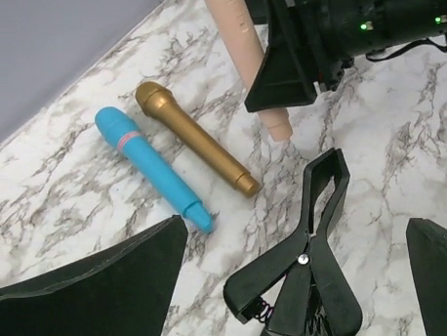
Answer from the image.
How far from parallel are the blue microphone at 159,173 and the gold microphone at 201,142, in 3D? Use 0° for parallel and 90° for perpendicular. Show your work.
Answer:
Ends: lower 212,229; upper 99,110
Axis, upper to lower (right, down, forward): (0.63, 0.63, -0.46)
Other ends: right 256,193; left 139,85
Other axis, left to right: (0.64, 0.61, -0.46)
Result: 1 degree.
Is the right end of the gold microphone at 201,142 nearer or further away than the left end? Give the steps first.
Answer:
Ends: right 256,193; left 139,85
Axis, left to right (right, down, forward): (0.64, 0.61, -0.46)
Result: Nearer.
